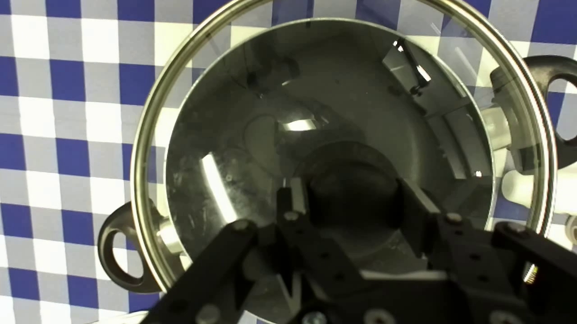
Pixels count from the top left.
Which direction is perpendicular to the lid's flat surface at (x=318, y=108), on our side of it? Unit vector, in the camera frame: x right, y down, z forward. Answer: (-0.01, 0.11, -0.99)
